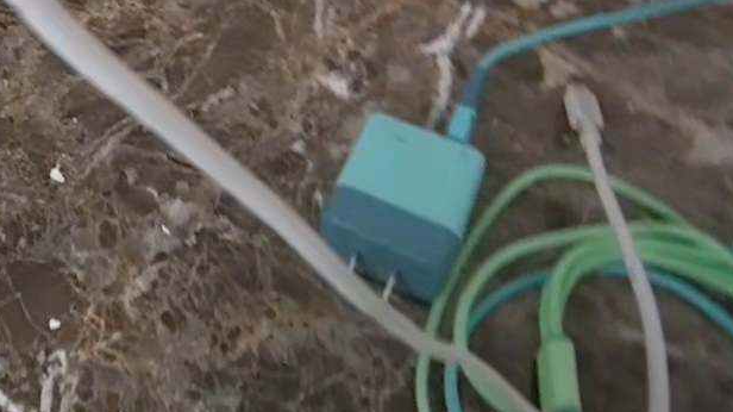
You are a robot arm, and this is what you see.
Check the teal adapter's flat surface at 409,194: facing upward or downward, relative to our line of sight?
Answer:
upward
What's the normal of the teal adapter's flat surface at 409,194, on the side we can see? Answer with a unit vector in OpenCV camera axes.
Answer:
(0.09, -0.48, -0.87)
